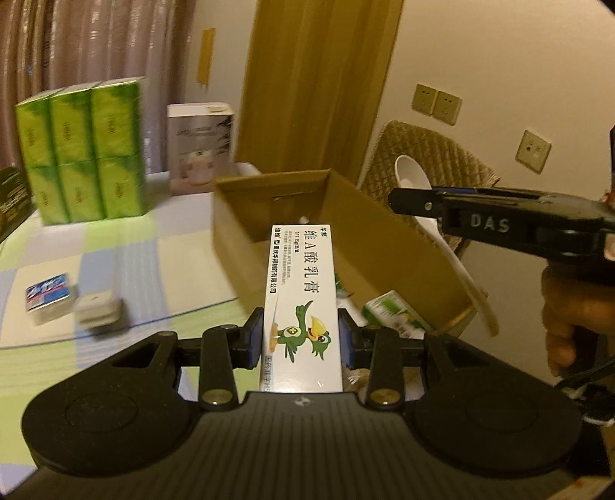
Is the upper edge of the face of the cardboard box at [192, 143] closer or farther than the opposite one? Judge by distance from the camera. Closer
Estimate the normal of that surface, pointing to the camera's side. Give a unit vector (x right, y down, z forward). x=0.42, y=0.61, z=-0.68
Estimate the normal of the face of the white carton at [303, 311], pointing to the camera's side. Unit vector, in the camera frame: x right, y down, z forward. x=-0.01, y=-0.65, z=-0.76
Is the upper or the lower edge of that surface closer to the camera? Lower
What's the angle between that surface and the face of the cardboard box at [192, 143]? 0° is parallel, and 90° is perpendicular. 84 degrees
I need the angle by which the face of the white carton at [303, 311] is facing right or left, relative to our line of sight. Left by 1 degree
